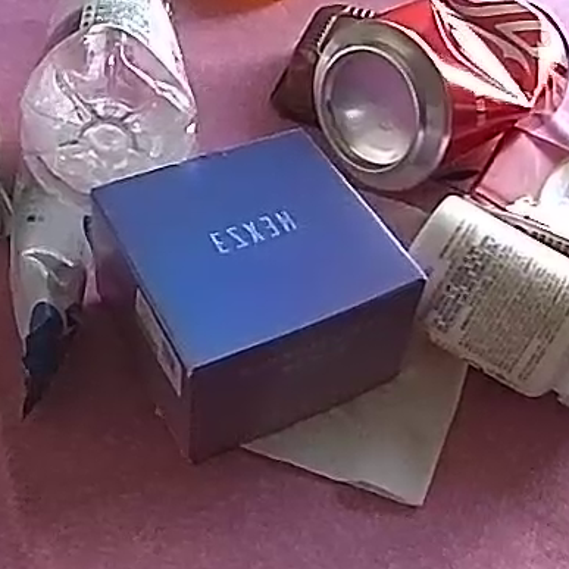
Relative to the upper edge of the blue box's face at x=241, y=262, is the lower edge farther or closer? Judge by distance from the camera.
Closer
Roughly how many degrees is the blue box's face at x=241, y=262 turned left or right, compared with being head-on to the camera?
5 degrees right
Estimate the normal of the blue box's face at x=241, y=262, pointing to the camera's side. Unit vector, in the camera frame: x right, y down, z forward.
[0.09, -0.63, -0.77]
